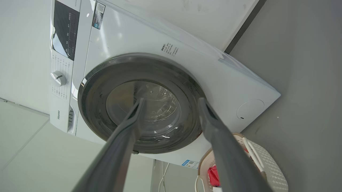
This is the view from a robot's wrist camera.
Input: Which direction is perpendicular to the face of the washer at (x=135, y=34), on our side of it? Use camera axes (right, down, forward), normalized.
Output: (0.00, 0.56, -0.83)
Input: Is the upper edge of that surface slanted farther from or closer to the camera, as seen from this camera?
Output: closer
